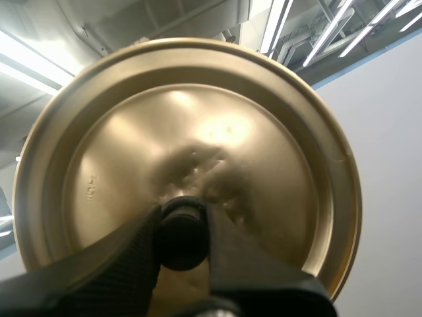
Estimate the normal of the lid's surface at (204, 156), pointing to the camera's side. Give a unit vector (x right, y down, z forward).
x=-0.02, y=0.09, z=-1.00

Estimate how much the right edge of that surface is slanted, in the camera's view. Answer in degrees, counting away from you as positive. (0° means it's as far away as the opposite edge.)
-2

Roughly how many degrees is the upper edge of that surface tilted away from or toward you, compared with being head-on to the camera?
Toward me by 5°

